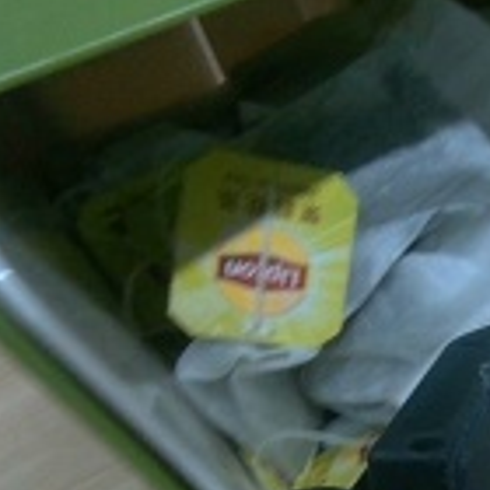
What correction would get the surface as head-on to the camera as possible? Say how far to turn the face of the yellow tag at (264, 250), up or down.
turn it 1° up

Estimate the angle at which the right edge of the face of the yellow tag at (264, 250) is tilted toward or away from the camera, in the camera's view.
2° toward

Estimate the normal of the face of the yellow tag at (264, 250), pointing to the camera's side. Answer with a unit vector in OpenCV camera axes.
(-0.06, 0.01, -1.00)

